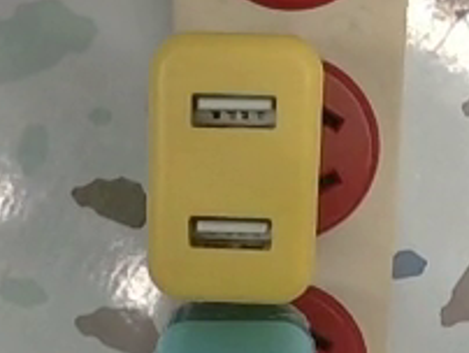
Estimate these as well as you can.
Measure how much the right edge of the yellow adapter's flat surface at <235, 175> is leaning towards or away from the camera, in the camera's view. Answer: towards the camera by 2°
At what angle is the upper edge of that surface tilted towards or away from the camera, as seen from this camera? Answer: towards the camera by 6°
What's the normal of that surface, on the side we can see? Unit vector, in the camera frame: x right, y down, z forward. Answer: [-0.03, 0.10, -0.99]
